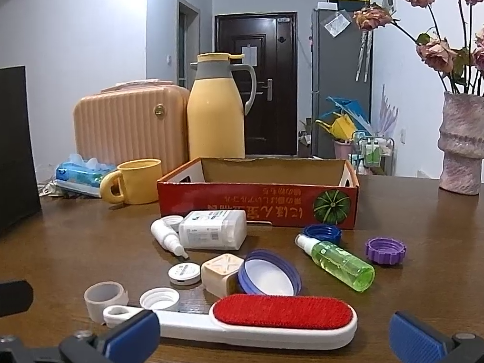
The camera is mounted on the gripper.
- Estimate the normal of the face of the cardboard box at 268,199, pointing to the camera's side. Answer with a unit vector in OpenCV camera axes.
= (-0.21, 0.30, -0.93)
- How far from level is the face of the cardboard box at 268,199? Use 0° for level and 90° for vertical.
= 87°
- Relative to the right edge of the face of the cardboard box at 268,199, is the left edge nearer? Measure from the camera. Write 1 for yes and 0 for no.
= 0
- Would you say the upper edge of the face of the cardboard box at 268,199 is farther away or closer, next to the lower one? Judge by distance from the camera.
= Closer
